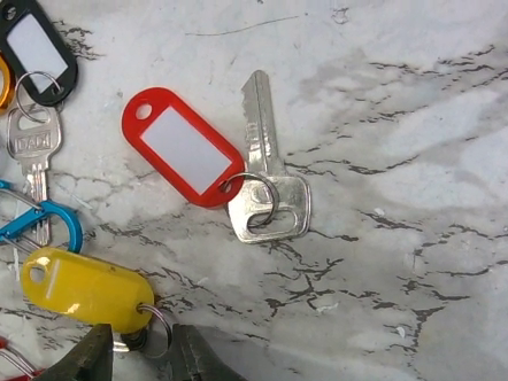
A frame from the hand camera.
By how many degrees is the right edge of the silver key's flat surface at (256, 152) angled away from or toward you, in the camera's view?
Toward me by 10°
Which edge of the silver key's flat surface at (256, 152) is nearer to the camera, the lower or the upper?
The lower edge
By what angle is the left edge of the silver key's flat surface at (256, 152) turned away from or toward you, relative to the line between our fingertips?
Away from me by 22°
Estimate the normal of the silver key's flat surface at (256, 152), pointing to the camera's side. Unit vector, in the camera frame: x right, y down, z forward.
[-0.18, -0.18, -0.97]
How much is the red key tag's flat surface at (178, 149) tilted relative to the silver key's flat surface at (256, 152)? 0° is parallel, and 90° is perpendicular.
8°
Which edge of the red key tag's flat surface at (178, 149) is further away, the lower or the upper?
The upper edge
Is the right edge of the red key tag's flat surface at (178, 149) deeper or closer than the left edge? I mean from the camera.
Closer
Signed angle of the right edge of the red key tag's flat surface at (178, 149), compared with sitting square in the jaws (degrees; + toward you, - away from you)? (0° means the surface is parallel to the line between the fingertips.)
16
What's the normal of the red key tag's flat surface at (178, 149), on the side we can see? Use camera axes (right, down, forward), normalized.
[-0.08, -0.27, -0.96]
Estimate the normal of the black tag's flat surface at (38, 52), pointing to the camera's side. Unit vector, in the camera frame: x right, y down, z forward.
[-0.17, -0.17, -0.97]
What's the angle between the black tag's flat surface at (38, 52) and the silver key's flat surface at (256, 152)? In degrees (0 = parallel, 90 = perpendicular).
1°
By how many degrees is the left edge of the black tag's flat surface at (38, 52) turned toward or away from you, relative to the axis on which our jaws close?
Away from me by 22°
